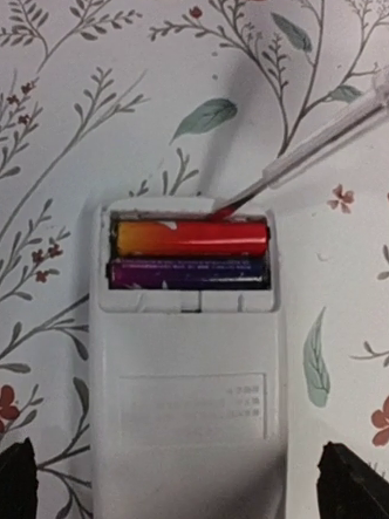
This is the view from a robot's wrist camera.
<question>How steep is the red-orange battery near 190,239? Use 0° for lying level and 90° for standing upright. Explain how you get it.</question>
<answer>Ends: right 267,240; left 114,238
Axis, left to right (right, down, forward): x=0.99, y=0.01, z=0.12
Up: x=0.15, y=-0.18, z=-0.97
Result: 2°</answer>
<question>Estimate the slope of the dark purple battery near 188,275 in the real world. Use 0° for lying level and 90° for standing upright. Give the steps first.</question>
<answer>Ends: left 108,275; right 267,274
Axis, right to left (right, down, forward): x=-0.99, y=0.00, z=-0.14
Up: x=0.15, y=-0.18, z=-0.97
Result: 1°</answer>
